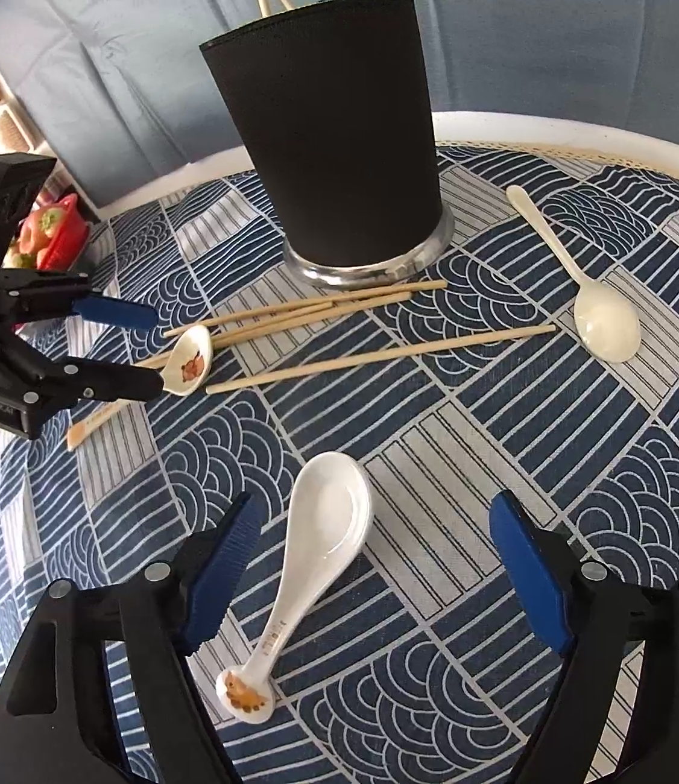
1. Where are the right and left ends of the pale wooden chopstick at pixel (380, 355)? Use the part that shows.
(555, 327) and (205, 391)
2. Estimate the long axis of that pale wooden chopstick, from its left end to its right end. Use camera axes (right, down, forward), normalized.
[0.96, -0.17, -0.22]
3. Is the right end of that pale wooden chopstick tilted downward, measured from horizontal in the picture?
no
